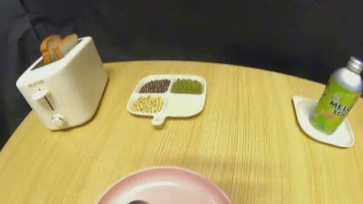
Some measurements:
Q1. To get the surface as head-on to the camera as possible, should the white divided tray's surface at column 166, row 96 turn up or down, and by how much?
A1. Turn it 54 degrees down.

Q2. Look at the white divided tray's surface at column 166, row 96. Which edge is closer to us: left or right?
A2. Right.

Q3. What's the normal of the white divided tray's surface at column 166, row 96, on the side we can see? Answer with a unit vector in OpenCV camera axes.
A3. (-0.08, -0.79, -0.61)

